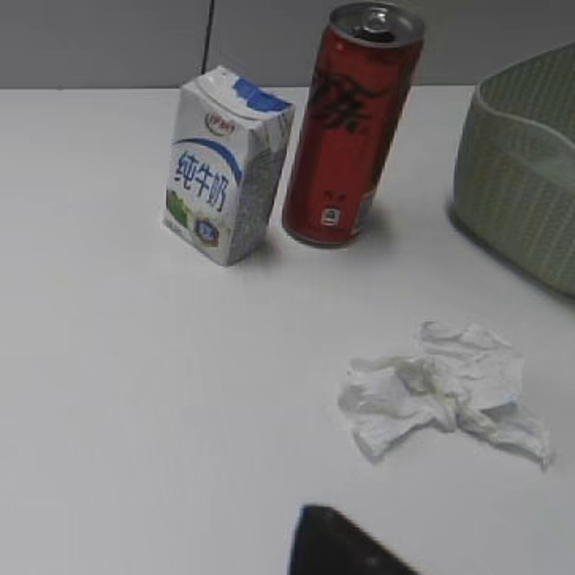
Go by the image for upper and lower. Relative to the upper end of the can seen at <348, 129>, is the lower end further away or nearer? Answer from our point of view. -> Further away
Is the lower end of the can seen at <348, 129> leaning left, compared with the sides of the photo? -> Yes
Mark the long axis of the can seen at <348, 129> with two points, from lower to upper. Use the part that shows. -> <320, 245> and <379, 2>
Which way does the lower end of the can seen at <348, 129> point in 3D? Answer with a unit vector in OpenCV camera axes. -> [-0.15, 0.76, 0.64]
